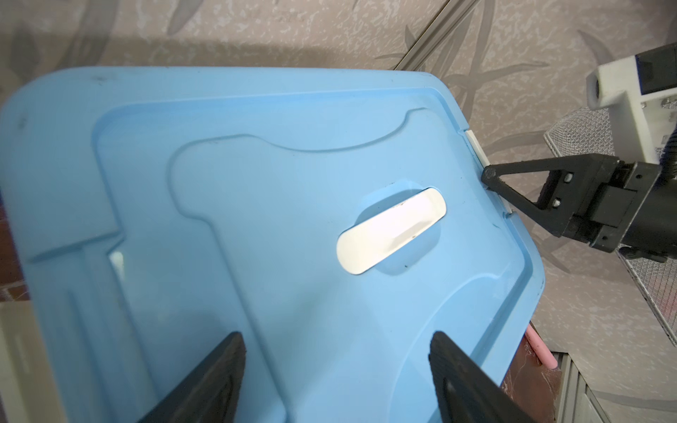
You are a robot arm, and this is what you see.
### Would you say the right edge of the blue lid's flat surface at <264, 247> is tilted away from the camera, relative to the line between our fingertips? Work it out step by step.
Normal (right, down, forward): (0.48, -0.33, -0.81)
Line between the fingertips: (1.00, 0.00, 0.02)
Result: Yes

